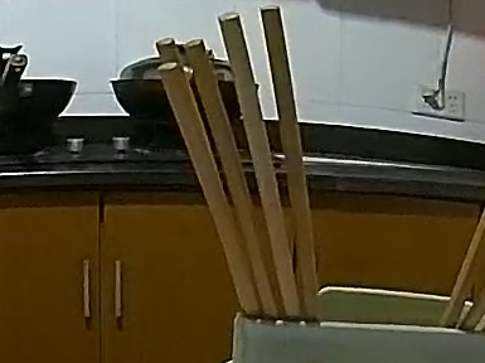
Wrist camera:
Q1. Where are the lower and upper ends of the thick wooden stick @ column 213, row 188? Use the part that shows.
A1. column 254, row 317 and column 168, row 61

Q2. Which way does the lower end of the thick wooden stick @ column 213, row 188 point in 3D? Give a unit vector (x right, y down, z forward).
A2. (0.25, 0.86, 0.45)

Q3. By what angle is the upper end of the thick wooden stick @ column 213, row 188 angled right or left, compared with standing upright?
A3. 19° left

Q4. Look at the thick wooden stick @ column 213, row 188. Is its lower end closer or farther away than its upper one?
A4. Farther away

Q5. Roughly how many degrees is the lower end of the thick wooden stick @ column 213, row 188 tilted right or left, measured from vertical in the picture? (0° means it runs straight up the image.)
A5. 18° right

